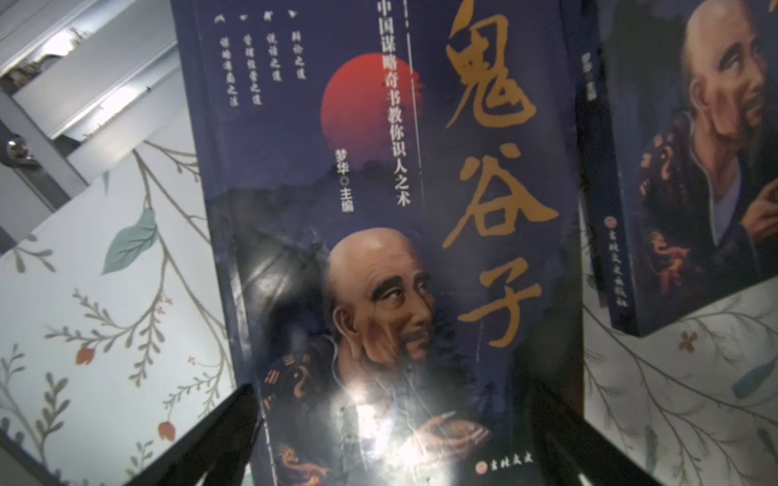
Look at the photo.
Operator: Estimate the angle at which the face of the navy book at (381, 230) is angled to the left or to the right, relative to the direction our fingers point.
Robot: To the right by 6 deg
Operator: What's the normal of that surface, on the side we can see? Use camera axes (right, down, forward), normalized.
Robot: [0.10, 0.10, -0.99]
